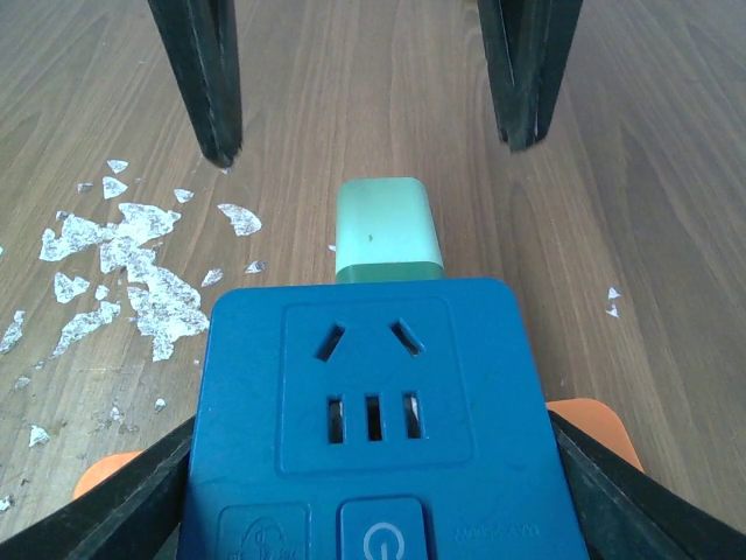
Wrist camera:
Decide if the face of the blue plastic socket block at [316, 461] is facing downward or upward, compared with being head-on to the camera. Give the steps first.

Normal (right, down, forward): x=0.03, y=-0.56, z=-0.83
Result: Up

